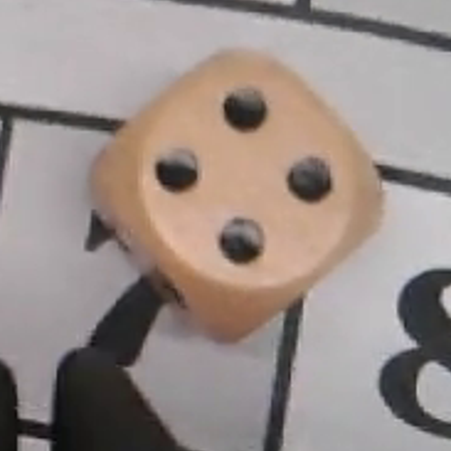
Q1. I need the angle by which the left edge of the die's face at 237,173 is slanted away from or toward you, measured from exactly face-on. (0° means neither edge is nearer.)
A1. 5 degrees toward me.

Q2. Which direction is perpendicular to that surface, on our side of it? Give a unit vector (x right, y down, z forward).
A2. [0.08, -0.08, -0.99]

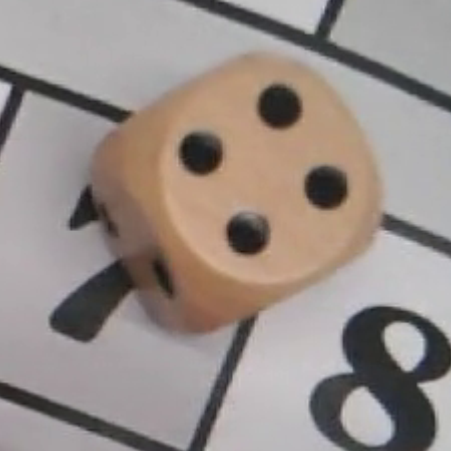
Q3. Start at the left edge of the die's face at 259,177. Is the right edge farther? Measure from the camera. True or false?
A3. True.

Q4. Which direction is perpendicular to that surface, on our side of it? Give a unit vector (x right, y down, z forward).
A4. [0.26, -0.16, -0.95]

